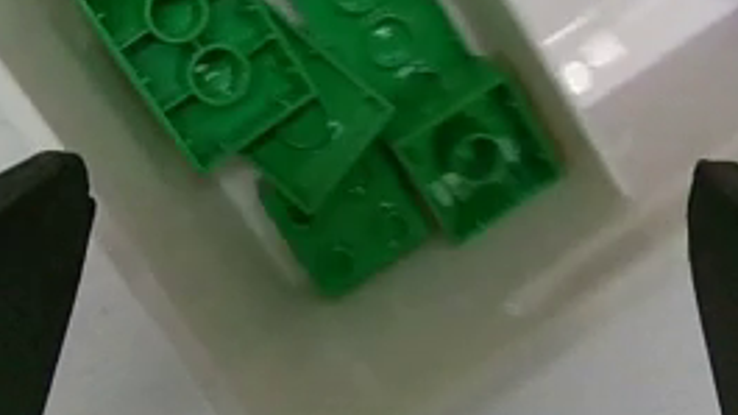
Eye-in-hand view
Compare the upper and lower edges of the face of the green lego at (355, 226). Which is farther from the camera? lower
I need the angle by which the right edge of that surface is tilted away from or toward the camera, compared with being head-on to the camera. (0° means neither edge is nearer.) away by 7°
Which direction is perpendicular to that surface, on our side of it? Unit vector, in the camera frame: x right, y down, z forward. x=0.13, y=0.29, z=-0.95
